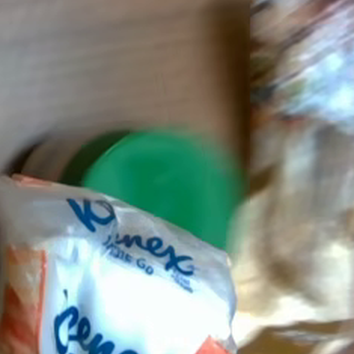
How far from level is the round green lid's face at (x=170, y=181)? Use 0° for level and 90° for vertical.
2°
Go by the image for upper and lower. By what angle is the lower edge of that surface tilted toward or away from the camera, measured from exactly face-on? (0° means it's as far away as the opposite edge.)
4° away
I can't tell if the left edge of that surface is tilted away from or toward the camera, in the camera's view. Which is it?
toward
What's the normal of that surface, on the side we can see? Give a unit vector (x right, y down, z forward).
[0.49, 0.05, -0.87]
